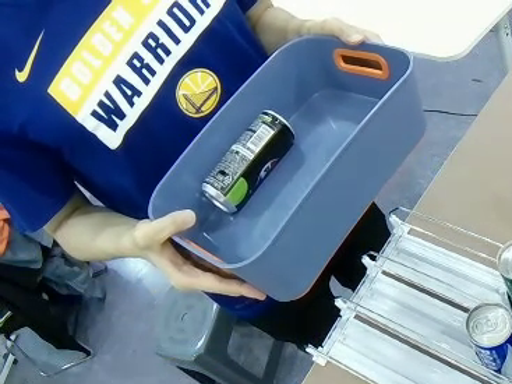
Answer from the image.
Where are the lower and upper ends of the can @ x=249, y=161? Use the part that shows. x=216, y=205 and x=284, y=119
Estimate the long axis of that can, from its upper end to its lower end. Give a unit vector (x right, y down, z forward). (-0.60, 0.79, -0.15)
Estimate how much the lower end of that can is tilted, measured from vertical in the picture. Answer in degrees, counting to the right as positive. -38
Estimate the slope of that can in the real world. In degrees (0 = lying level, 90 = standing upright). 2 degrees
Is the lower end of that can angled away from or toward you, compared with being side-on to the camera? toward
